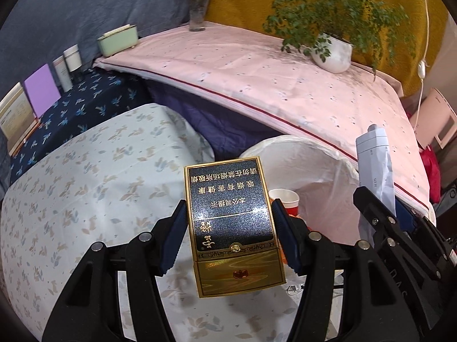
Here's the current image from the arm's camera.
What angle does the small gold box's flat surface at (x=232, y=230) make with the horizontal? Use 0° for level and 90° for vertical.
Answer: 9 degrees.
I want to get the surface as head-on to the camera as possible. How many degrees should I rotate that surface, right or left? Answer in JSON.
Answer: {"turn": "none", "degrees": 0}
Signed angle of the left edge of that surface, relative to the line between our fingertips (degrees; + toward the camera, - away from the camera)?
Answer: -2
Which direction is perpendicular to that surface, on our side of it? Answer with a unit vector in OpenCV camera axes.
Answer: (-0.02, -0.38, -0.92)
